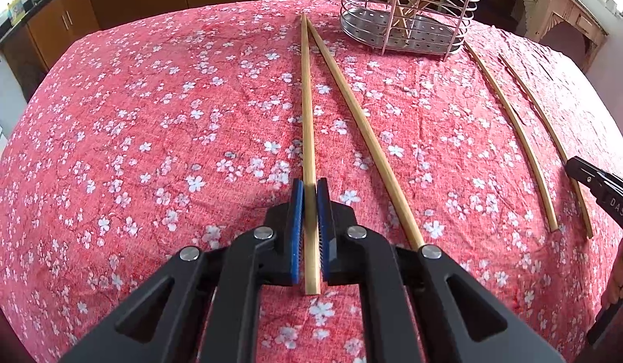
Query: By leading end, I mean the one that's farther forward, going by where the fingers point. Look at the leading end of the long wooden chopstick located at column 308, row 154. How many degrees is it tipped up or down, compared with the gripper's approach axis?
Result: Up by 36 degrees
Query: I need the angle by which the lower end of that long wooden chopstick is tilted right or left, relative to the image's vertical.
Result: Right by 2 degrees
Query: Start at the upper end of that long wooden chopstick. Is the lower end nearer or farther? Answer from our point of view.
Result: Nearer
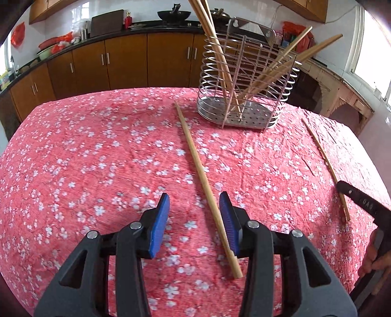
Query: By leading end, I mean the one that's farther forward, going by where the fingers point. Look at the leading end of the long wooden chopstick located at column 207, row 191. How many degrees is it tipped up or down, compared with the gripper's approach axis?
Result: Up by 36 degrees
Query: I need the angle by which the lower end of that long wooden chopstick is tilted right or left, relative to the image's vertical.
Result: Right by 19 degrees
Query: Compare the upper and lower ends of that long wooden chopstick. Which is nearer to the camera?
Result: Lower
